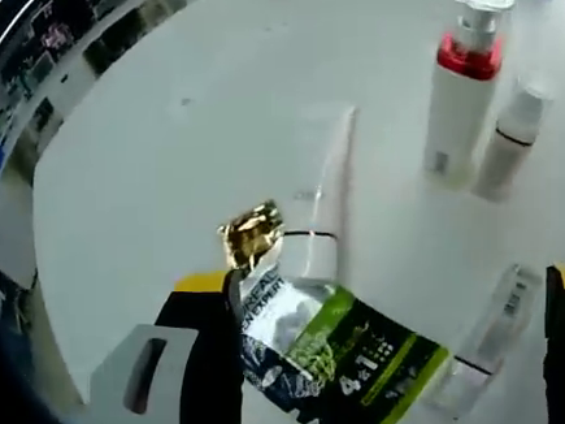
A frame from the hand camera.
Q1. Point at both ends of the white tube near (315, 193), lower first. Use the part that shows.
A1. (308, 285) and (328, 101)

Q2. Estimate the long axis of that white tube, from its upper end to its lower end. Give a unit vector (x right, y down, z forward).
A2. (-0.16, 0.80, -0.57)

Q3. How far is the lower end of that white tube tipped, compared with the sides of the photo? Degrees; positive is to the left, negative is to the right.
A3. 6

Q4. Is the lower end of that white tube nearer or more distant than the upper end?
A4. nearer

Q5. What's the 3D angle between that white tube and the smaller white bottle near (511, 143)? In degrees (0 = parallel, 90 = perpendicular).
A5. 82 deg

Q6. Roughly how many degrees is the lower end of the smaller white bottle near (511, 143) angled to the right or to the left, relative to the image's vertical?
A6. 22 deg left

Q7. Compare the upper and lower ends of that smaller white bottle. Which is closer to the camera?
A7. upper

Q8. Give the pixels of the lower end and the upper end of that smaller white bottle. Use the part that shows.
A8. (486, 199) and (533, 85)

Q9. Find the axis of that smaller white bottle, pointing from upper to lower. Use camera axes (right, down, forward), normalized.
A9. (0.35, 0.47, 0.81)

